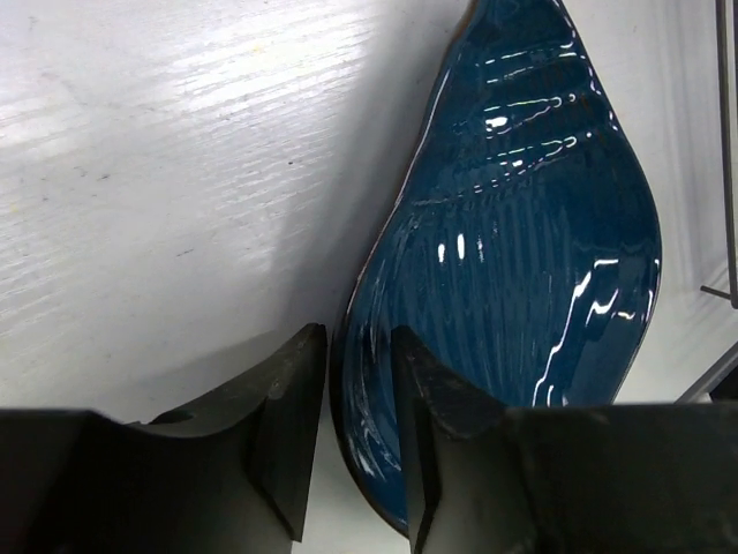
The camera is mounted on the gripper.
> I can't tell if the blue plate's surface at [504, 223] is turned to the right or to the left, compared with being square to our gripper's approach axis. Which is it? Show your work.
Normal (right, down, forward): x=0.40, y=0.19, z=-0.90
Fingers: x=0.00, y=-0.77, z=0.64
Result: to the right
